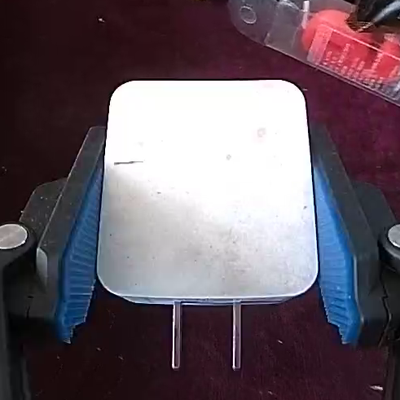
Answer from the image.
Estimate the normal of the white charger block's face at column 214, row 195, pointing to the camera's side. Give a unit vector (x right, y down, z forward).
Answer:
(0.00, -0.20, -0.98)
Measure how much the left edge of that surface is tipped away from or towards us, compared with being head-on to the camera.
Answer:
towards by 1 deg
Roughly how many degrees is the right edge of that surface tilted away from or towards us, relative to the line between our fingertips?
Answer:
towards by 1 deg
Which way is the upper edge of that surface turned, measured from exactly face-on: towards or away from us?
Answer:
away
